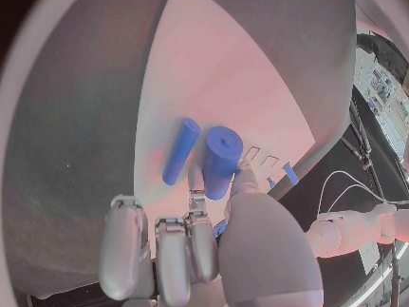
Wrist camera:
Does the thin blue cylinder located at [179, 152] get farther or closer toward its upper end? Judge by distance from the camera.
Closer.

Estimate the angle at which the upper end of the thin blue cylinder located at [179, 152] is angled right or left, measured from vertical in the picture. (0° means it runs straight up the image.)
24° right.

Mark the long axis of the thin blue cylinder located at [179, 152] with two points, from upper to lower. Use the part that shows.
[194, 120] and [166, 184]

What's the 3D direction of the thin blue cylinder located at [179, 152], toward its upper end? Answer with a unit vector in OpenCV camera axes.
(0.51, -0.72, -0.47)

